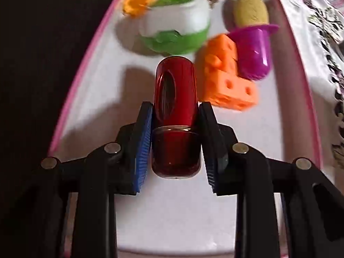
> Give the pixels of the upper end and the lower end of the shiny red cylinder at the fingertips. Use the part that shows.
<174, 56> and <175, 178>
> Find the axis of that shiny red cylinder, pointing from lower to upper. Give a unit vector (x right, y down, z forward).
(0.00, -0.96, 0.28)
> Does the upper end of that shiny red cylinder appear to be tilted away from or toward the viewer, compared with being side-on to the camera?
away
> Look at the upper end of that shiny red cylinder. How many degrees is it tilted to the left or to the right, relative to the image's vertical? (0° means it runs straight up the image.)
1 degree left
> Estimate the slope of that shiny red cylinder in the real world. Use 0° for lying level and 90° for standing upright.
1 degree
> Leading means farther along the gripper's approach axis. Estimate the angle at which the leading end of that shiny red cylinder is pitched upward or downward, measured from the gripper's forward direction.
38 degrees up
